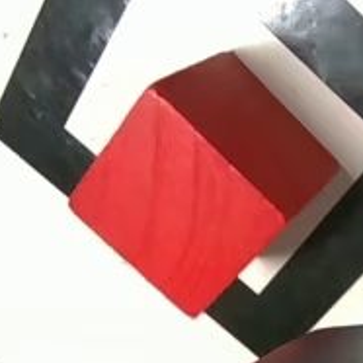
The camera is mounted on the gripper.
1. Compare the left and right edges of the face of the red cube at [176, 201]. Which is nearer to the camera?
Right
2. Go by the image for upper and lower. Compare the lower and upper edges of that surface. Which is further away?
Lower
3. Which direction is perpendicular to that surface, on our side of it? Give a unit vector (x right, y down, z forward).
[-0.43, 0.31, -0.85]
